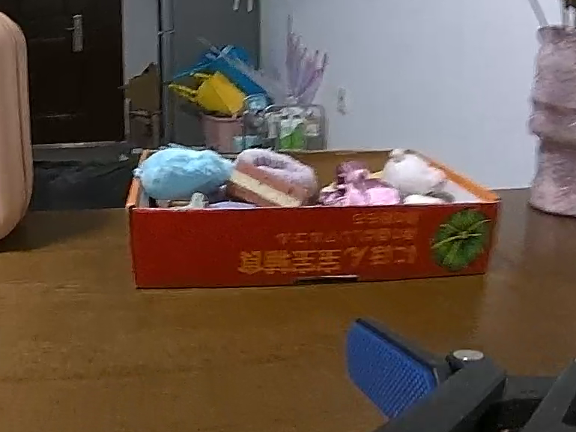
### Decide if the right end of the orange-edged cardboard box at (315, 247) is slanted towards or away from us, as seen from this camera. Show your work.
Ends: right (500, 237); left (128, 251)
Axis, left to right (right, down, forward): (0.98, -0.02, 0.19)
Result: Away

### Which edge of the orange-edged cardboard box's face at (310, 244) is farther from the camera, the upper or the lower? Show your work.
Normal (right, down, forward): (0.18, 0.37, -0.91)
Result: Lower

